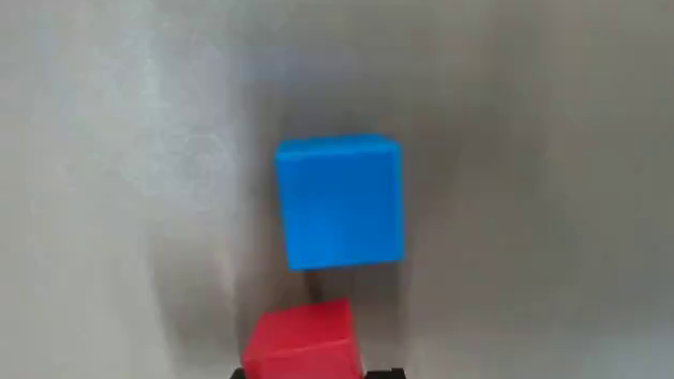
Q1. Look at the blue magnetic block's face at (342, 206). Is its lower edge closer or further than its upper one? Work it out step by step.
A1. Normal (right, down, forward): [0.07, 0.20, -0.98]
Result: further

